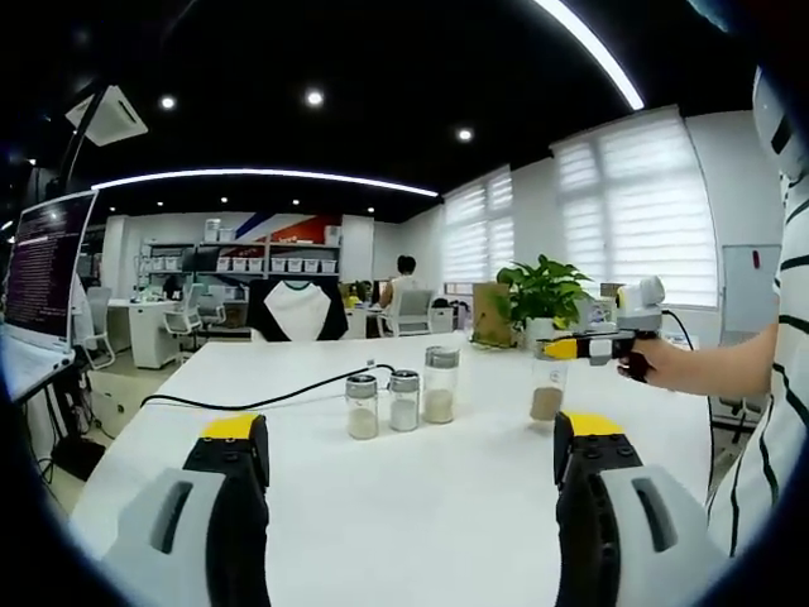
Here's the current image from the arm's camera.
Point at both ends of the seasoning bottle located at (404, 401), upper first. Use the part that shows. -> (406, 370) and (403, 431)
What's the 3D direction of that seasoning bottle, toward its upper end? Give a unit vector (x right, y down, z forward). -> [0.04, -1.00, -0.03]
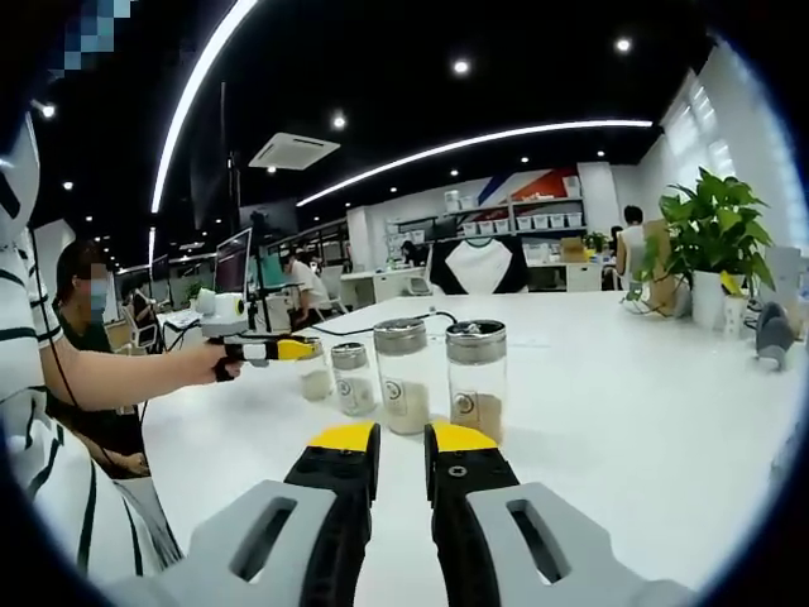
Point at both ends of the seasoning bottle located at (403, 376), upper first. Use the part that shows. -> (398, 319) and (409, 433)
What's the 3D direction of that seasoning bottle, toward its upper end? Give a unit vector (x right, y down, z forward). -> [-0.09, -0.99, -0.10]
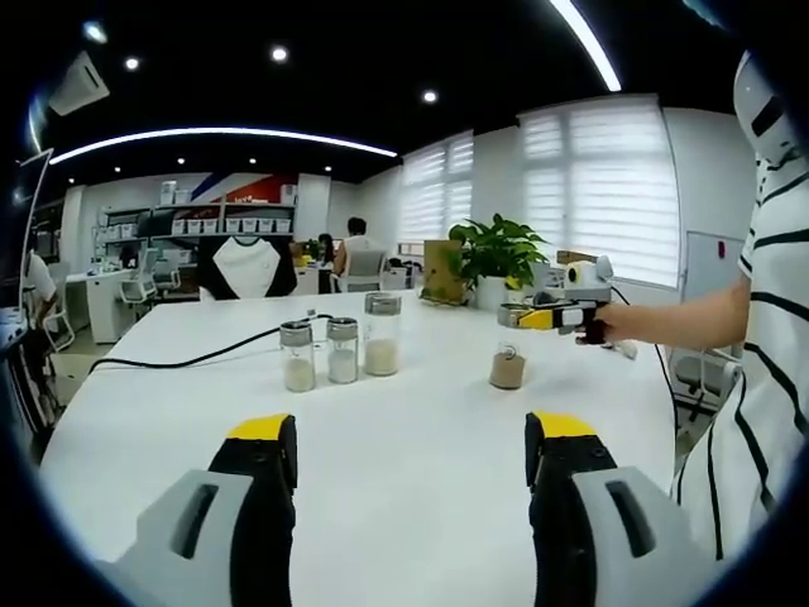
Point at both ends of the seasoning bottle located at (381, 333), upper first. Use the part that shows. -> (382, 292) and (382, 375)
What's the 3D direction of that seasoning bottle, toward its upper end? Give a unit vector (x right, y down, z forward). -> [0.02, -0.98, -0.17]
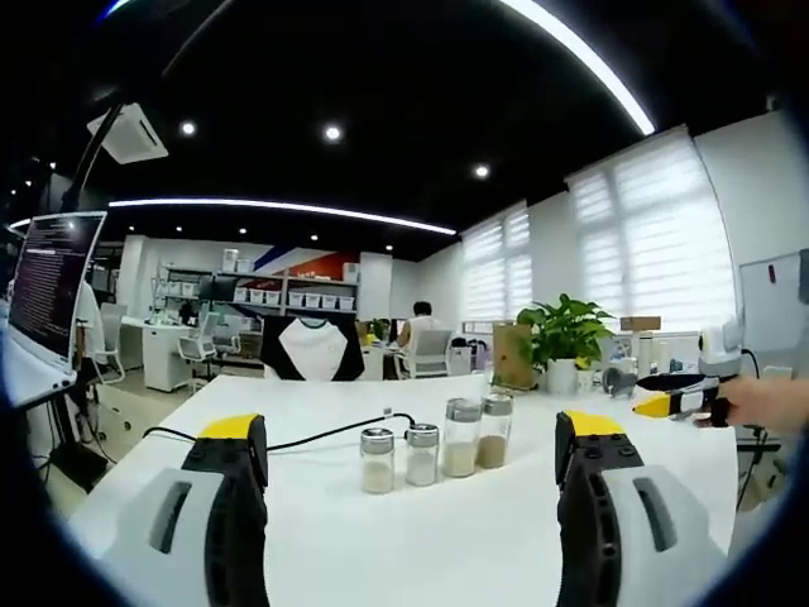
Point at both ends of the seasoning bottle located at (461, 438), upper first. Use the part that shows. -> (466, 399) and (454, 476)
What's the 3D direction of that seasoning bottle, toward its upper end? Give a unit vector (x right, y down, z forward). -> [0.10, -0.99, 0.09]
